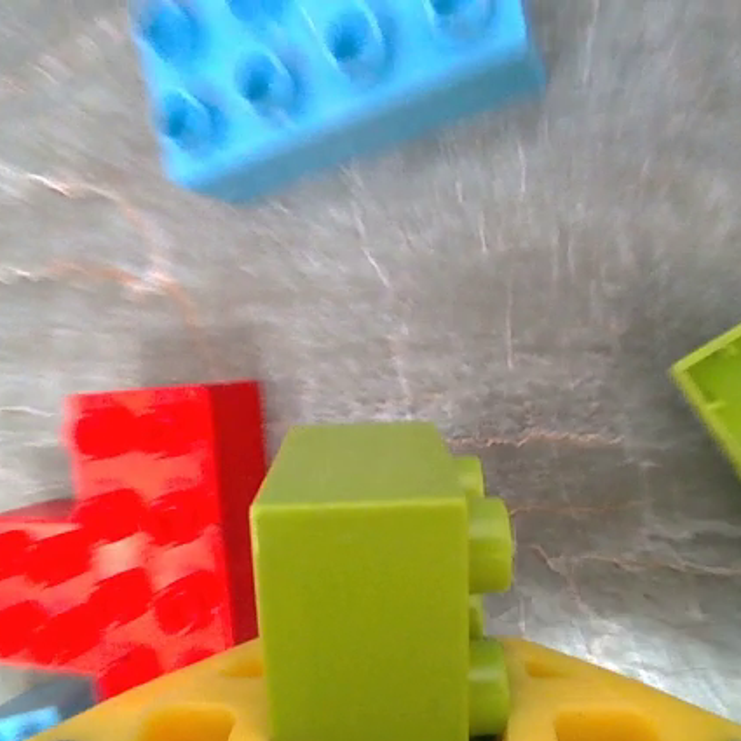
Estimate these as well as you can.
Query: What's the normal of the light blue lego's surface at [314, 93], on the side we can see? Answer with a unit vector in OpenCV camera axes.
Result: [-0.39, 0.06, -0.92]
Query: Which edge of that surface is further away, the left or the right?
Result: the left edge
